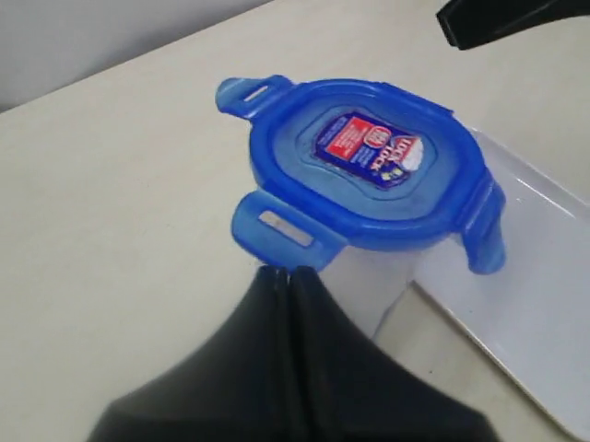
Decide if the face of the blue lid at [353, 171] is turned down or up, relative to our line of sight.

Up

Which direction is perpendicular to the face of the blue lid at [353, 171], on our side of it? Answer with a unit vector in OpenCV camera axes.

[0.07, -0.63, -0.77]

